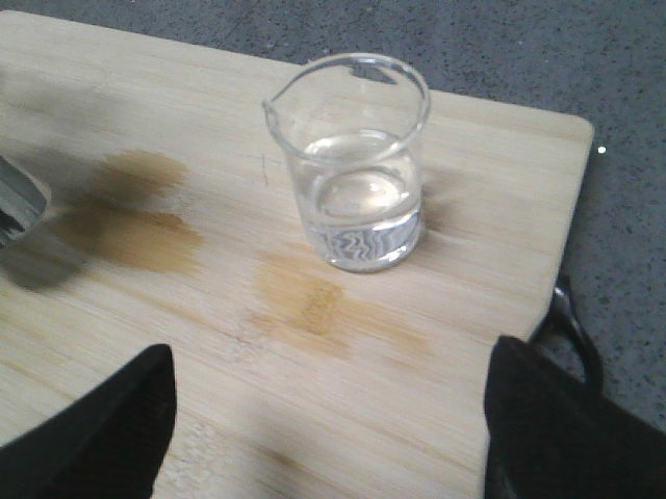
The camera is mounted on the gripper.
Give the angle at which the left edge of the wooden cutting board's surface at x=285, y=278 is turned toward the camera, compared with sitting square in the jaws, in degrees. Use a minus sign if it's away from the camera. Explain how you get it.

Normal (right, down, forward): (-0.12, -0.59, -0.80)
Line between the fingertips: (1.00, -0.03, 0.00)
Result: -6

